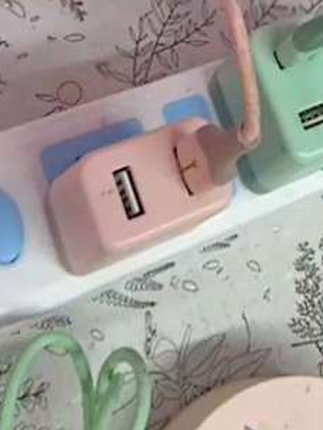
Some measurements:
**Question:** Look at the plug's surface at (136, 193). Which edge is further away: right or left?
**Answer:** right

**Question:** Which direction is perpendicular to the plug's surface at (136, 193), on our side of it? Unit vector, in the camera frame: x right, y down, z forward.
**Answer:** [0.28, -0.14, -0.95]

